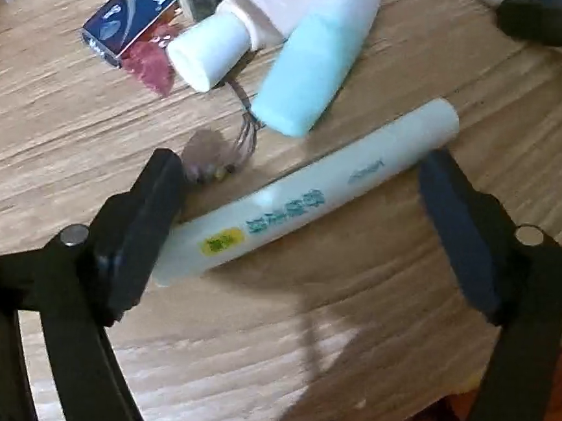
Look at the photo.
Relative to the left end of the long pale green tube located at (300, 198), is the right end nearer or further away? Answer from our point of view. further away
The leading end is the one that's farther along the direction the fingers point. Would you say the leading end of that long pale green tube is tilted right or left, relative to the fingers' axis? right
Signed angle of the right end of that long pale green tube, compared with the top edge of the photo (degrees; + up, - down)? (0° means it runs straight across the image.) 28
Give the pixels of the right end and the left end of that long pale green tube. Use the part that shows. (453, 106) and (139, 273)
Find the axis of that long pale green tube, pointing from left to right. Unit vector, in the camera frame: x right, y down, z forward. x=0.88, y=-0.47, z=0.10
